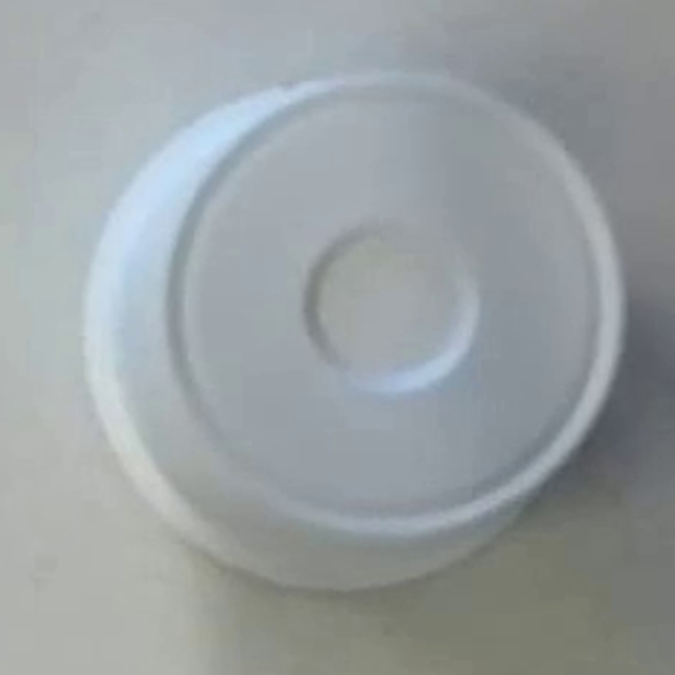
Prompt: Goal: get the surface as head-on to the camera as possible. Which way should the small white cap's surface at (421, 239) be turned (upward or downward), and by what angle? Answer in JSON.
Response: {"turn": "down", "degrees": 5}

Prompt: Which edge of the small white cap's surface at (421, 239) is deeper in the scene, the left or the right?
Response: right

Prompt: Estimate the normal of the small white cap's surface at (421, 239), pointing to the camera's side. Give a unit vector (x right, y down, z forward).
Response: [0.10, -0.04, -0.99]

